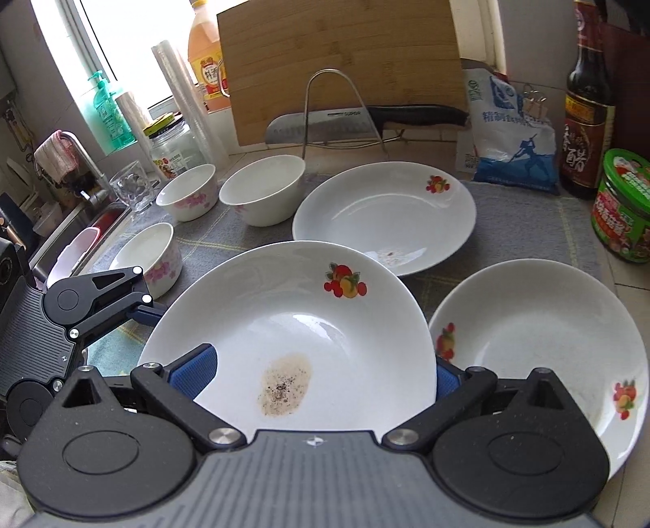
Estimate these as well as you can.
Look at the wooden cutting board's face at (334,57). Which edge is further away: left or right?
Left
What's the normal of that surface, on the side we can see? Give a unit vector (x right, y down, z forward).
[-0.37, 0.48, -0.80]
